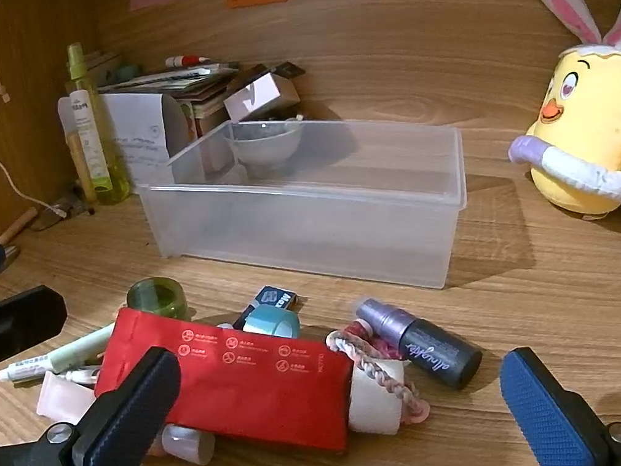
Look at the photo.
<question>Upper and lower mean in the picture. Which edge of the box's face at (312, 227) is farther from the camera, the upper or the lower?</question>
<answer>the lower edge</answer>
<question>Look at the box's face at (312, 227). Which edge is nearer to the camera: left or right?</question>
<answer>the right edge</answer>
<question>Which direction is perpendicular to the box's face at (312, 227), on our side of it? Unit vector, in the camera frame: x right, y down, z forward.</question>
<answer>x=-0.30, y=0.61, z=-0.74</answer>
